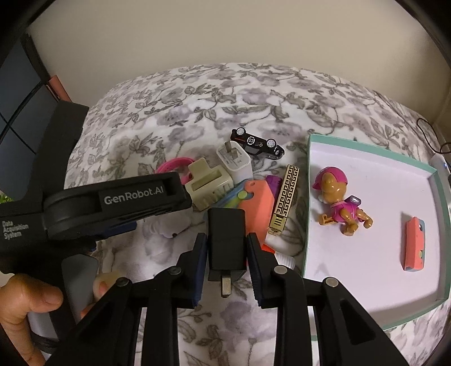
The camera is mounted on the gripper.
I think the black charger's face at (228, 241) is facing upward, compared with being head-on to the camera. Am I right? yes
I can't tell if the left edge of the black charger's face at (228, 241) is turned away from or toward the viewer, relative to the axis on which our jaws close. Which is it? toward
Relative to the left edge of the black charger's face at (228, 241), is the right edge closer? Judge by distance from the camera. no
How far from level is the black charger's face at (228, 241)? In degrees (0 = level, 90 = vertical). 20°
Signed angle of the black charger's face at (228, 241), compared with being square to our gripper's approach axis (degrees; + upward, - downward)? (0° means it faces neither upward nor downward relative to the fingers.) 43
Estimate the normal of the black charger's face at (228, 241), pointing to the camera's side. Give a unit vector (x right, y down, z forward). x=0.16, y=-0.53, z=-0.83
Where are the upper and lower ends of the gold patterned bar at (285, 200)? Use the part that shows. (294, 165) and (273, 234)
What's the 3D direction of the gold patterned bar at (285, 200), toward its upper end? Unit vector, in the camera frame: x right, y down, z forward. x=0.40, y=-0.83, z=0.40
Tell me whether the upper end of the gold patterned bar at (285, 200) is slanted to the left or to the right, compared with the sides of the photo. right
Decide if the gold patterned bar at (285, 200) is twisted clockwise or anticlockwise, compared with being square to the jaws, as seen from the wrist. clockwise
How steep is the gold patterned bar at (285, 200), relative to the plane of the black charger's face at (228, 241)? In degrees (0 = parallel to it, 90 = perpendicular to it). 10°
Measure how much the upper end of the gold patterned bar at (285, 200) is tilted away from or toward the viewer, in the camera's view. 26° away
